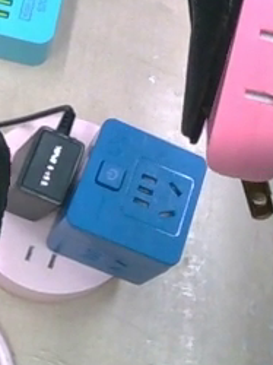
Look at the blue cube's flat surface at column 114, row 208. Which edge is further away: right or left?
Right
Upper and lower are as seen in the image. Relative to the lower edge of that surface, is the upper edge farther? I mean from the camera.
Yes
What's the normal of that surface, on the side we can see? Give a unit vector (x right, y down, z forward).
x=0.26, y=-0.28, z=-0.92
